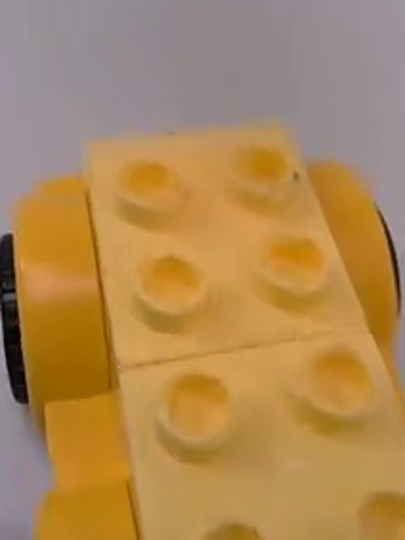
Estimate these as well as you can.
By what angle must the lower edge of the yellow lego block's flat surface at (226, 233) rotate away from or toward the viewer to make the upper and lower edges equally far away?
turn it away from the viewer by 34°
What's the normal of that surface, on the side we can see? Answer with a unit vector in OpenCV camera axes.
[0.00, -0.52, -0.85]
